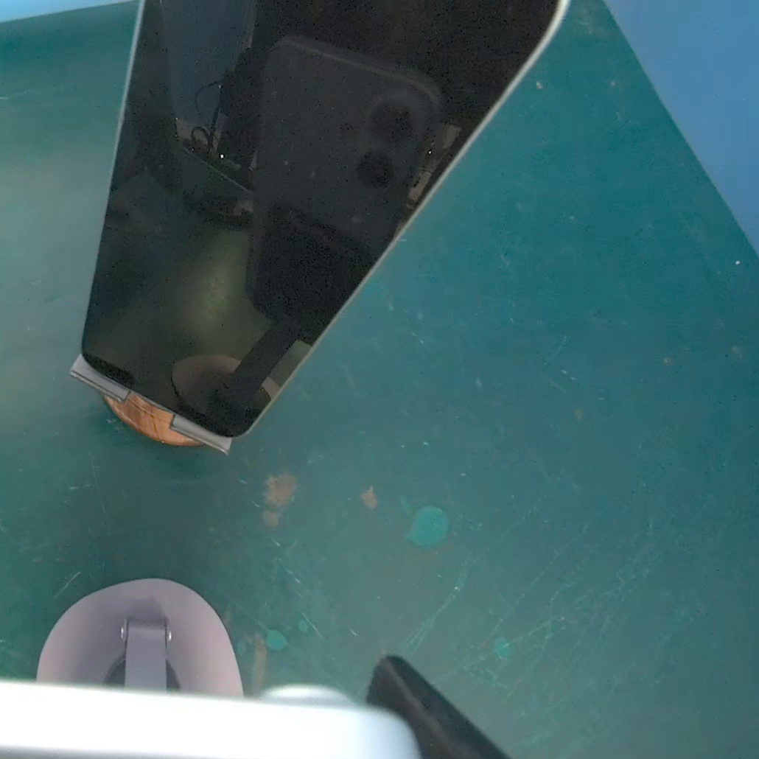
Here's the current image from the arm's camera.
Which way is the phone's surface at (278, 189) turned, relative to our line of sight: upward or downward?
downward

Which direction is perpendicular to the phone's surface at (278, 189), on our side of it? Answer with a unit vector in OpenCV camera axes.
(-0.07, 0.72, -0.69)

